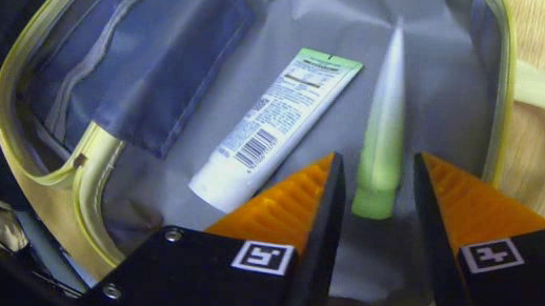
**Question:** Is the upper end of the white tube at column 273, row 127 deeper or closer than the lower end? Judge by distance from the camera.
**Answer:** Deeper

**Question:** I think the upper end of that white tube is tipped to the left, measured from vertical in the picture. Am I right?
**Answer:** No

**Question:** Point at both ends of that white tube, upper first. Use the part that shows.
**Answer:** column 338, row 48 and column 209, row 204

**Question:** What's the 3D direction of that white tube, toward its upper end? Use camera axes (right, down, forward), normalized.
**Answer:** [0.57, -0.81, 0.09]

